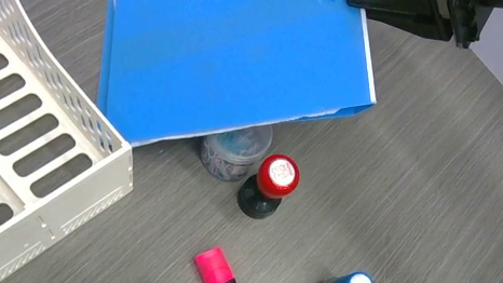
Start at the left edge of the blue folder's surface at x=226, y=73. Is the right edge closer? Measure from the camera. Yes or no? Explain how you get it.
Normal (right, down, forward): (-0.25, -0.51, -0.82)
Result: Yes.
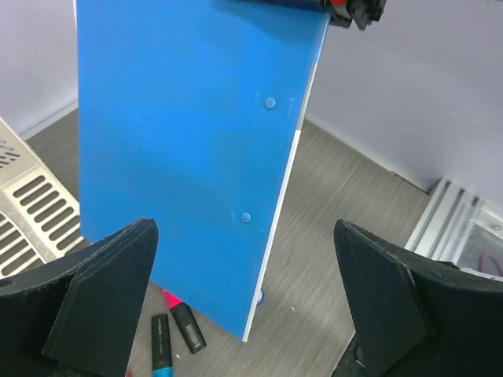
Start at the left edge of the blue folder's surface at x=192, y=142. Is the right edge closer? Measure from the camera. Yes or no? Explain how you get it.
Normal (right, down, forward): (-0.47, 0.20, -0.86)
Result: Yes.
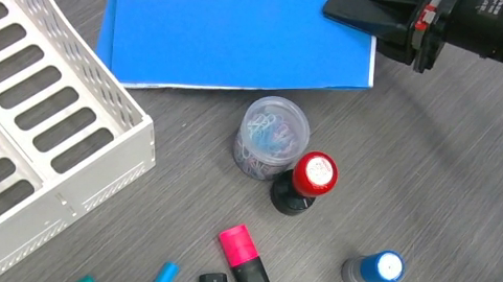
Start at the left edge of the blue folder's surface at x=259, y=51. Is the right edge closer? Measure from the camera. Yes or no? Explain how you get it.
Normal (right, down, forward): (-0.18, -0.34, -0.92)
Result: Yes.
